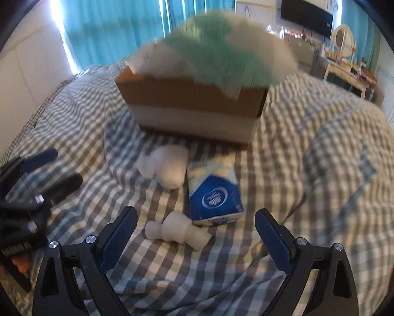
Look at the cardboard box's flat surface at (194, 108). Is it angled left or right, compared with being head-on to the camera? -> Left.
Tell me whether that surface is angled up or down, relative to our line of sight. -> Down.
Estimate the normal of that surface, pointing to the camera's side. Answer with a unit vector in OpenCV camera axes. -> (-0.28, 0.84, -0.47)
